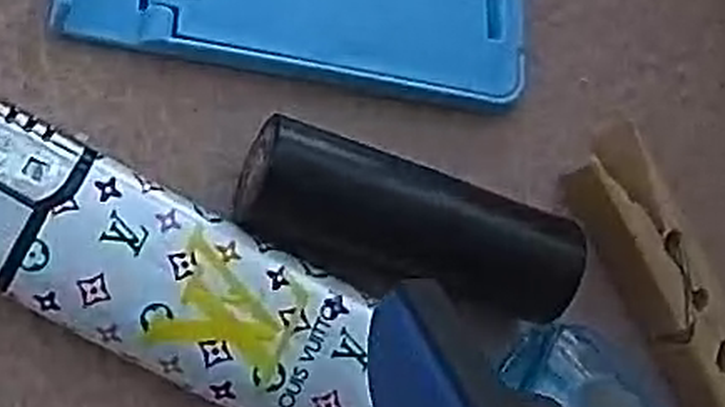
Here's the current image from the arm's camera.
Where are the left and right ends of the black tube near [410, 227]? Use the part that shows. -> [240, 173] and [580, 279]
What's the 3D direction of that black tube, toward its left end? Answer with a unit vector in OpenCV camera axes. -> [-0.91, -0.30, -0.28]
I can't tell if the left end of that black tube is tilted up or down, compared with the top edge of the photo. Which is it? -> up
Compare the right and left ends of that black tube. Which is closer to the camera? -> the left end
